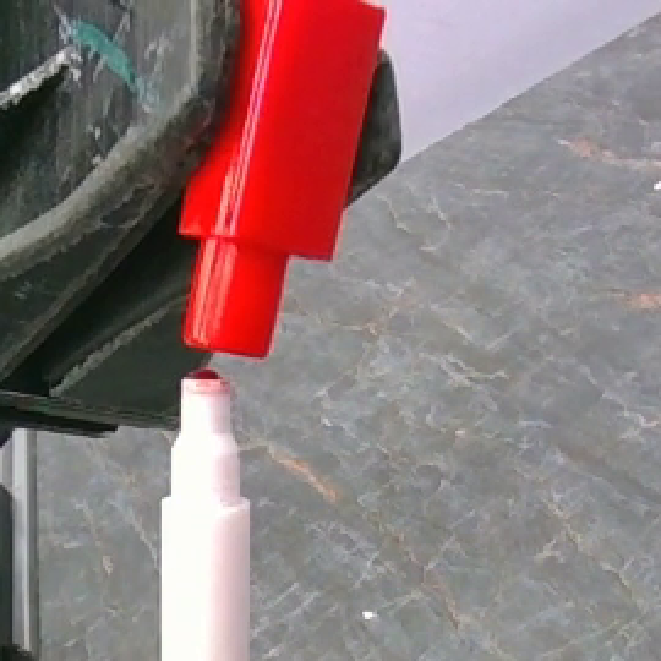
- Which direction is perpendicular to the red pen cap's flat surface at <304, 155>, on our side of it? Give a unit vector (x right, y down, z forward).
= (0.35, 0.13, -0.93)
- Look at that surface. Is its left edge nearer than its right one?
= yep
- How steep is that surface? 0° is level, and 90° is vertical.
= 78°
